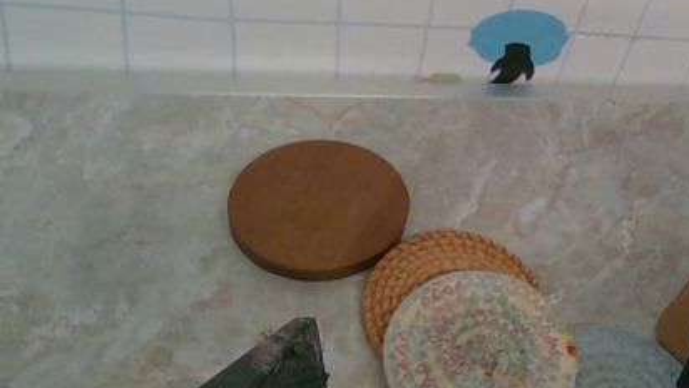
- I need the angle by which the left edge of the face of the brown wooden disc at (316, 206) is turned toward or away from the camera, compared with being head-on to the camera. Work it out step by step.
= Normal (right, down, forward): [0.05, -0.68, -0.73]
Result: Toward by 1 degree
